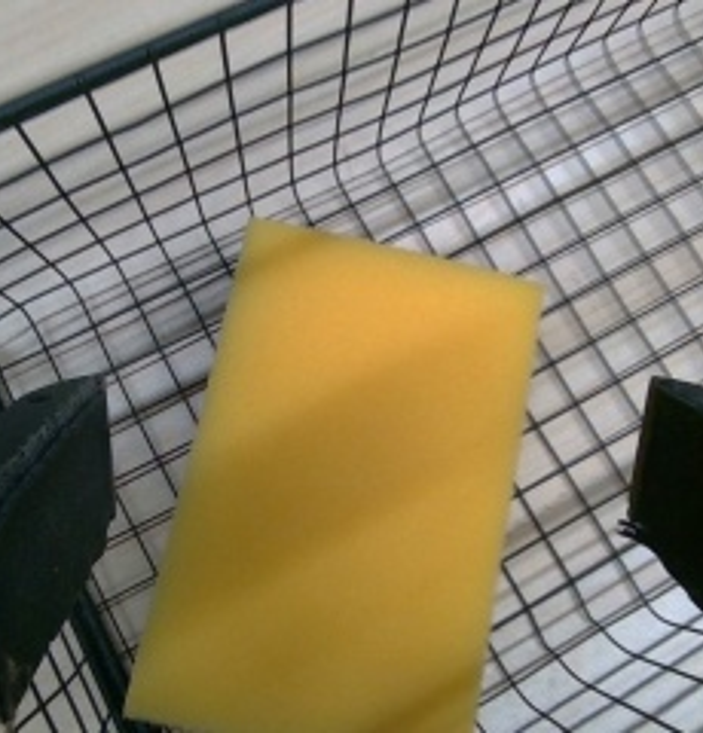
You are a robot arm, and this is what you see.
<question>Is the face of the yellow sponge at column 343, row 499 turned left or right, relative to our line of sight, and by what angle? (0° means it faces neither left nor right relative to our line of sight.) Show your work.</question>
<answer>Normal (right, down, forward): x=0.10, y=-0.18, z=-0.98
Result: right by 5 degrees</answer>
